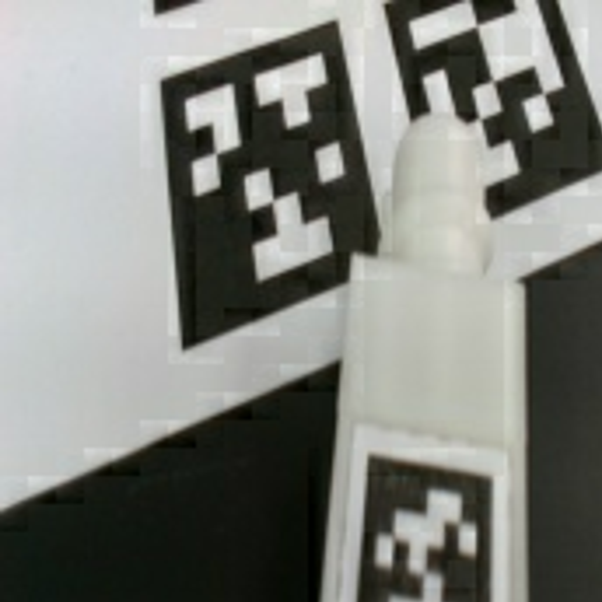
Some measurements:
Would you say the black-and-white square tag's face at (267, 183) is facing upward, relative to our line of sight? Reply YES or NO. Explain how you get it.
Normal (right, down, forward): x=-0.13, y=-0.55, z=-0.82
Result: YES

